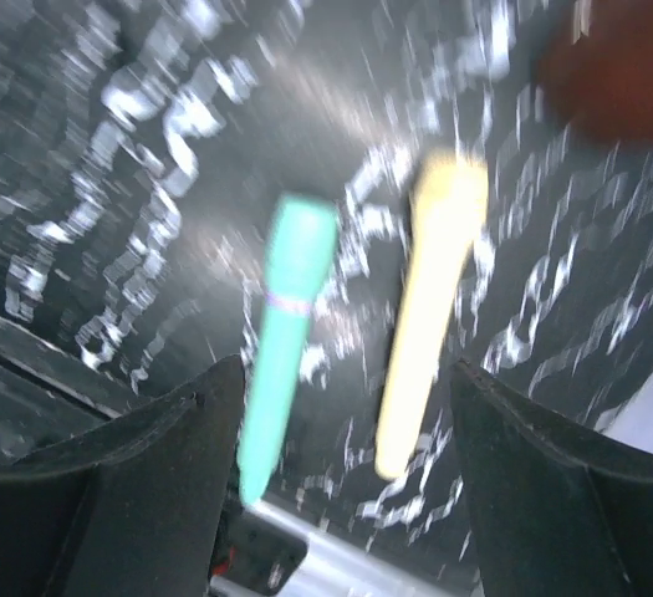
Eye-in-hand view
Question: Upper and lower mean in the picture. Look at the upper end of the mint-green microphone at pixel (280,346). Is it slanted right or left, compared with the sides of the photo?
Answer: Right

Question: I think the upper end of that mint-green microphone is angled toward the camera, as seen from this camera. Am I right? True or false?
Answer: True

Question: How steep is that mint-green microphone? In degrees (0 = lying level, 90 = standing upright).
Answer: 2°

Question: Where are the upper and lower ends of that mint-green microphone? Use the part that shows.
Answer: (310,197) and (249,505)

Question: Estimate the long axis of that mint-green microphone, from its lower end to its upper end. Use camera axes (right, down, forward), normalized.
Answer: x=0.21, y=-0.93, z=-0.30

